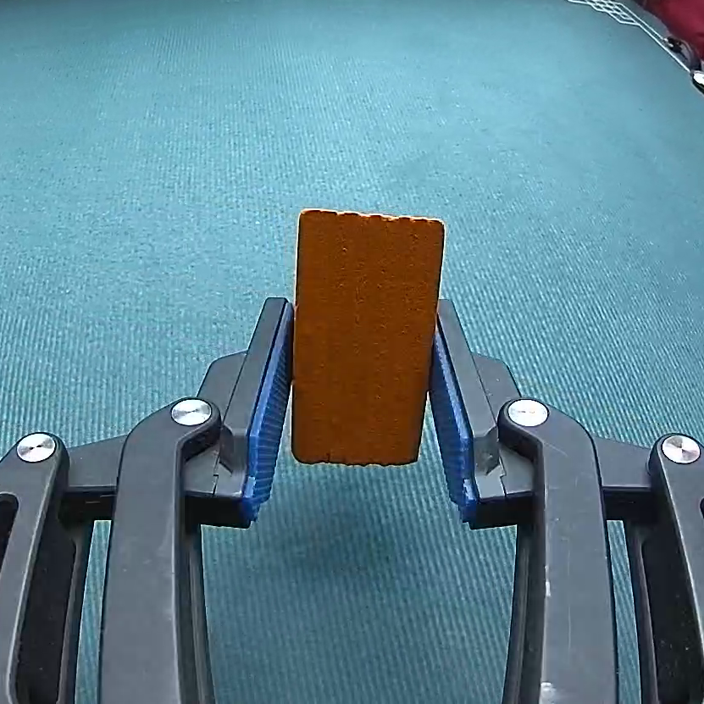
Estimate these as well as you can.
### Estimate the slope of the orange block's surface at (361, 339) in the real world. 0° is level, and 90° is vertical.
49°

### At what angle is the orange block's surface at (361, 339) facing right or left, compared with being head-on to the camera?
right by 2°

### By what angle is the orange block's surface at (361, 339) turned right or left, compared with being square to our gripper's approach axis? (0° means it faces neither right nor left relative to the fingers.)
0°

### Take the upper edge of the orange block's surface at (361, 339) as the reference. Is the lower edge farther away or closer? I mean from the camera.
farther away

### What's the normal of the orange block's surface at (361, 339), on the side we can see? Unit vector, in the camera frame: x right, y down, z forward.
[0.02, 0.36, -0.93]

